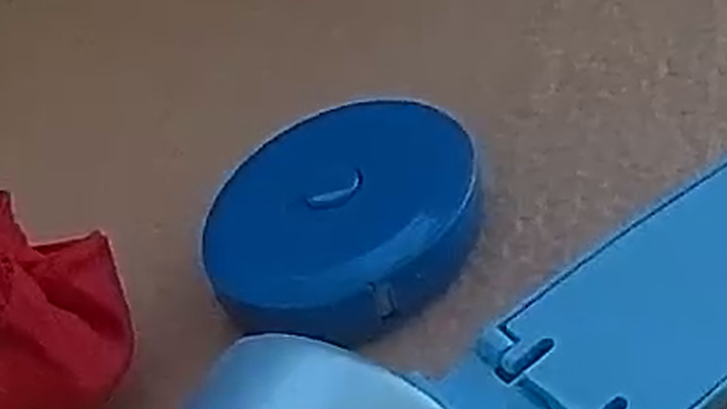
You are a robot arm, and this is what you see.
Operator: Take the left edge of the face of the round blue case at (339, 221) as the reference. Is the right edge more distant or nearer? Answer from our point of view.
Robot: Nearer.
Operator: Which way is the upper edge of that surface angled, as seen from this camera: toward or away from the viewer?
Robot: Away from the viewer.
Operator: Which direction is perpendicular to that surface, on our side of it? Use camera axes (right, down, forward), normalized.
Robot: x=-0.24, y=-0.71, z=-0.67
